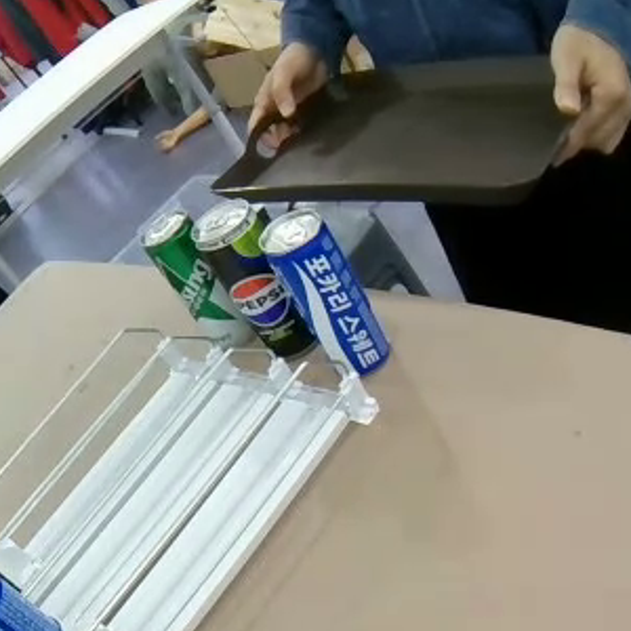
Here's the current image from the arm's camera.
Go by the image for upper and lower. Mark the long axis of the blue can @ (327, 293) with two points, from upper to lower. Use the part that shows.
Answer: (278, 217) and (374, 370)
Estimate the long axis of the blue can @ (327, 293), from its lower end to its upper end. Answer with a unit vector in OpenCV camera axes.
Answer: x=-0.48, y=-0.75, z=-0.45
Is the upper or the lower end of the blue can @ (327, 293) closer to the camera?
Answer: Upper
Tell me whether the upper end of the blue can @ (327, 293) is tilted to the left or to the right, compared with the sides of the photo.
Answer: Left
